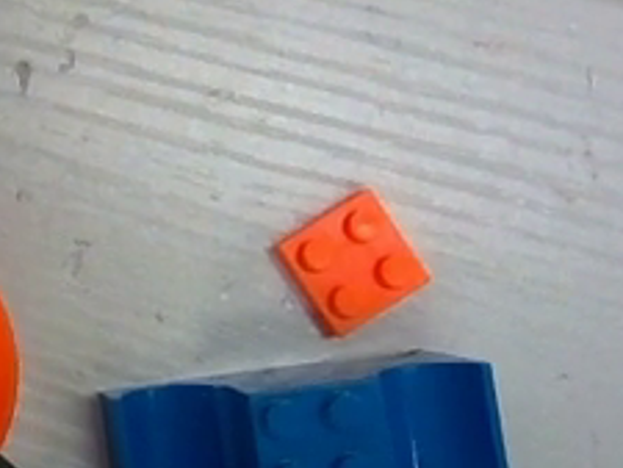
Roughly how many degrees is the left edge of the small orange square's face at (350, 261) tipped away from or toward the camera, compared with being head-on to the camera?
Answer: 21° toward the camera
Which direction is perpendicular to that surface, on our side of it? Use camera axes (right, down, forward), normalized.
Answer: x=0.33, y=-0.05, z=-0.94
